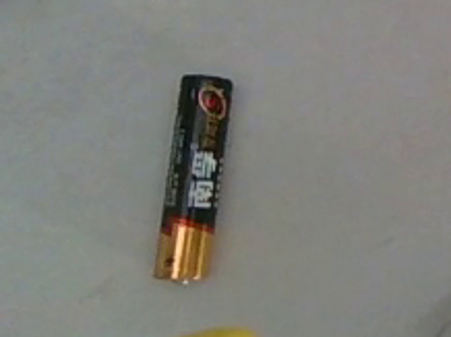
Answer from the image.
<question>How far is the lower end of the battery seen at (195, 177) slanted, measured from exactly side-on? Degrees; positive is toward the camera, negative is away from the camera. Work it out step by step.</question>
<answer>Ends: lower (182, 282); upper (207, 76)
Axis, upper to lower (right, down, forward): x=-0.08, y=1.00, z=0.00
Result: -1</answer>
